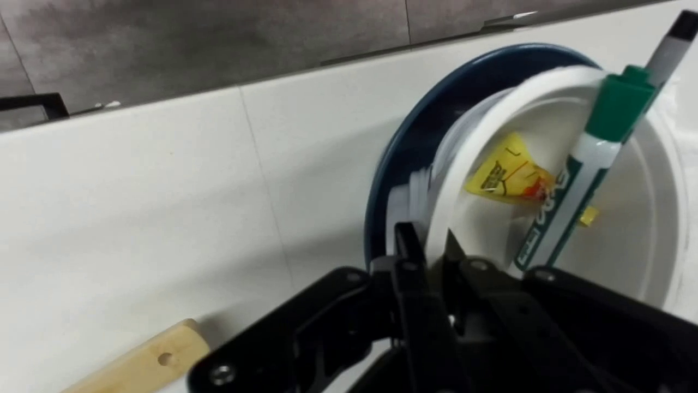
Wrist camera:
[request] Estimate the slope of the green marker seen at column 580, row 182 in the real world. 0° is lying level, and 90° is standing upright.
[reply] 21 degrees
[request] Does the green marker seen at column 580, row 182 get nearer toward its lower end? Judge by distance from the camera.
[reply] no
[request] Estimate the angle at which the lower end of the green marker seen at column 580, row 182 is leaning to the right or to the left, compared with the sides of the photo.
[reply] left by 29 degrees
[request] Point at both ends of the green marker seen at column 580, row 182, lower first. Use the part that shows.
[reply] column 526, row 281 and column 642, row 68
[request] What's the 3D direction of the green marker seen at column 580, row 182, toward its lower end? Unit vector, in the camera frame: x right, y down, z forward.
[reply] [-0.13, 0.81, 0.57]
